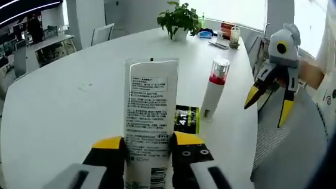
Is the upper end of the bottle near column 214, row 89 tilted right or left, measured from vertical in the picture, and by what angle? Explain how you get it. Ends: upper column 223, row 57; lower column 203, row 120
Result: Right by 18°.
